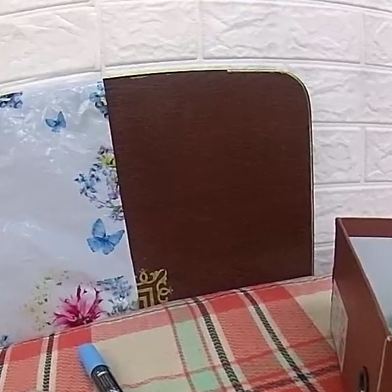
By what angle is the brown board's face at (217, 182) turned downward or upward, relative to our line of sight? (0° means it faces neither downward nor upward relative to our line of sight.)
Down by 6°.
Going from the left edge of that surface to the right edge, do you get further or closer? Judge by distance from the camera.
Further.
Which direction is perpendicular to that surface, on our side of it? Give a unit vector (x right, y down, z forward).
(0.25, 0.13, -0.96)
